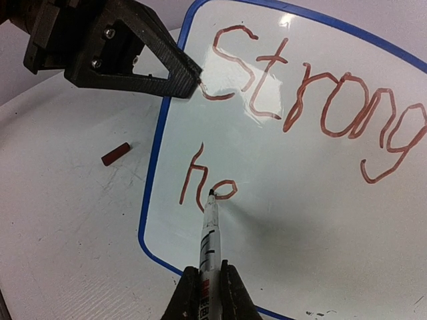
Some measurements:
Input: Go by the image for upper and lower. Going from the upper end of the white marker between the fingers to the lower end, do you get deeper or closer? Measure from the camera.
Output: Closer
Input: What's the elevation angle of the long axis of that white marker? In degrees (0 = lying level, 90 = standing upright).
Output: 27 degrees
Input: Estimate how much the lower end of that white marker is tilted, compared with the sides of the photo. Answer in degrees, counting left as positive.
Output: 2
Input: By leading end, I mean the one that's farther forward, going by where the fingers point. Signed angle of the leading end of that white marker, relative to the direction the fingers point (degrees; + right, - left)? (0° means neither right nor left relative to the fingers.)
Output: 2
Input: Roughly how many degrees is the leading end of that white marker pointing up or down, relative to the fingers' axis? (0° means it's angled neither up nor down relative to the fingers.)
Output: 2 degrees down
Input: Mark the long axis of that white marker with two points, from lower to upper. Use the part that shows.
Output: (208,319) and (212,189)
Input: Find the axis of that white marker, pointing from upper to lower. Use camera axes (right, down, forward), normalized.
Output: x=-0.01, y=0.41, z=-0.91
